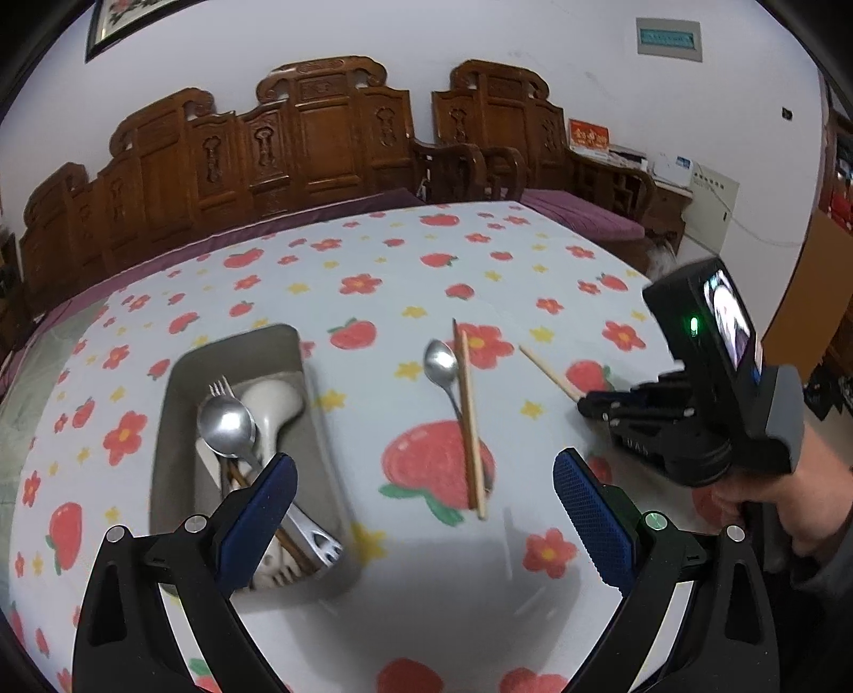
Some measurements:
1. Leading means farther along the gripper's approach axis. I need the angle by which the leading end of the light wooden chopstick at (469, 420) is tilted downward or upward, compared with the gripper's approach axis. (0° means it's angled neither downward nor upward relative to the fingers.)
27° up
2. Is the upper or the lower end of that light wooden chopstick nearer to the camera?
lower
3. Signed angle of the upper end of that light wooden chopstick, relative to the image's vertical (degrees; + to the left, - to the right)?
5
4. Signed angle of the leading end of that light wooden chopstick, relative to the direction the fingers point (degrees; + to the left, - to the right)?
-1
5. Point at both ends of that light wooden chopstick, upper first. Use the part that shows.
(459, 319) and (477, 520)
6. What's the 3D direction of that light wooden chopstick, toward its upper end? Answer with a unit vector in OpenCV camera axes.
x=0.01, y=-0.64, z=0.77
